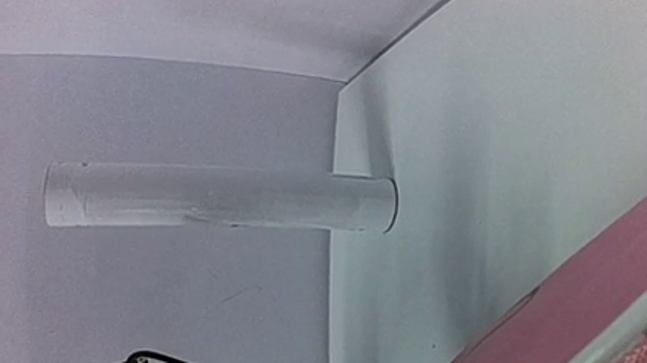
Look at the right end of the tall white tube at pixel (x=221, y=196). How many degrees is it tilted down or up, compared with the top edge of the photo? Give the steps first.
Ends: right (x=396, y=204); left (x=44, y=196)
Result: Down by 1 degree.
